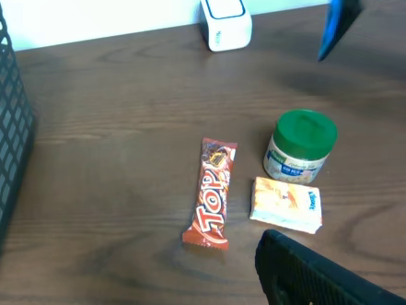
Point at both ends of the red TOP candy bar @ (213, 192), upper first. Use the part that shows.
(220, 140) and (206, 246)
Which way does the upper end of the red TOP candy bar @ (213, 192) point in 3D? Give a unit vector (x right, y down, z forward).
[0.13, -0.78, 0.61]
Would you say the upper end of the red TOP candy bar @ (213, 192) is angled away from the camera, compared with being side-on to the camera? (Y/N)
Y
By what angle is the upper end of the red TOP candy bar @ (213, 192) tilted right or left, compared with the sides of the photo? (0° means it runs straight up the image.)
Right by 8°.
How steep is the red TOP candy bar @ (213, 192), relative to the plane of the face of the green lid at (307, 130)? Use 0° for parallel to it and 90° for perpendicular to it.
1°.
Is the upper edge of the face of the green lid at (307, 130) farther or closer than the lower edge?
Farther.
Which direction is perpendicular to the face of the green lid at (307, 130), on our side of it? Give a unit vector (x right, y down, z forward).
[0.04, -0.60, -0.80]
